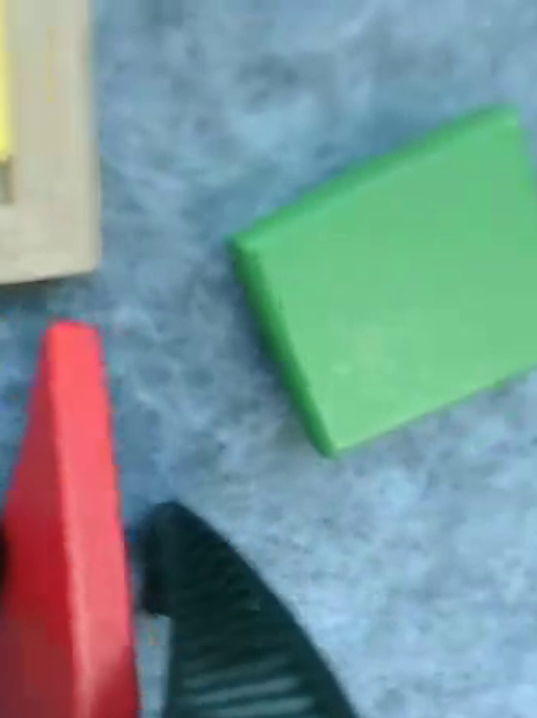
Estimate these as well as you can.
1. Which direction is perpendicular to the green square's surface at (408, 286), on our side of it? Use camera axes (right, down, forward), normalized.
(0.25, 0.29, -0.92)
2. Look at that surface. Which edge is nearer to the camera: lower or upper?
Upper.
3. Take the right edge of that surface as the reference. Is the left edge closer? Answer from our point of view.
Yes.
